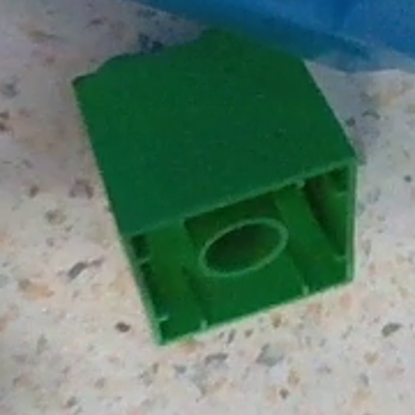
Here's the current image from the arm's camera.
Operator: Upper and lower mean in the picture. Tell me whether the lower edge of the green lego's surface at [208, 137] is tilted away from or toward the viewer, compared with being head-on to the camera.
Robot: Toward
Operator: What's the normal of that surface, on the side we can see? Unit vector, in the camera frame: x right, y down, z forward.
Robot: [-0.11, -0.58, -0.81]
